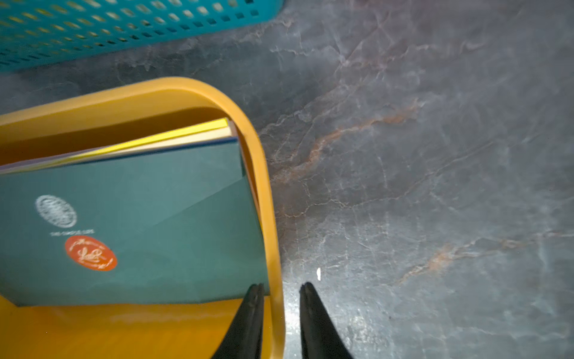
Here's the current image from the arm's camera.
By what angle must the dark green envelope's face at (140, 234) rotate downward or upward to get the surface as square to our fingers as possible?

0 degrees

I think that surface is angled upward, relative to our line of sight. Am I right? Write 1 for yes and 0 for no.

0

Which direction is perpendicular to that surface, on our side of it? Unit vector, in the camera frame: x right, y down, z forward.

[-0.02, 0.44, -0.90]

